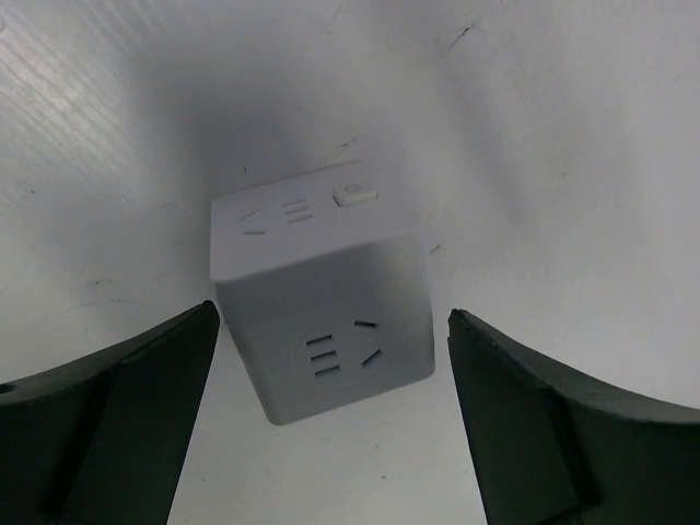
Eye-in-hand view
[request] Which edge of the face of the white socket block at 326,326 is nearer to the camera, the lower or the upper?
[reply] upper
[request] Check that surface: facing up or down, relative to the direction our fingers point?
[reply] up
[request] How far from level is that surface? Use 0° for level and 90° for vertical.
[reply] 2 degrees
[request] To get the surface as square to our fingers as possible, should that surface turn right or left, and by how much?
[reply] turn it 16 degrees left
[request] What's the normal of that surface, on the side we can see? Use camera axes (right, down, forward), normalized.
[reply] [0.25, 0.46, -0.85]
